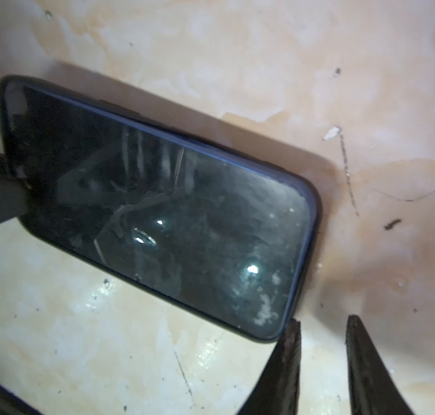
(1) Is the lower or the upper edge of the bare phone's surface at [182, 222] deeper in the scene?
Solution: lower
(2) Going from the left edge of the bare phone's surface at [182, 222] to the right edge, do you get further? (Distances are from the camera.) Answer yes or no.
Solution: no
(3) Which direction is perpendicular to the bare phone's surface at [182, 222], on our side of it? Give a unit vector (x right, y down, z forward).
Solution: [-0.57, 0.25, -0.78]
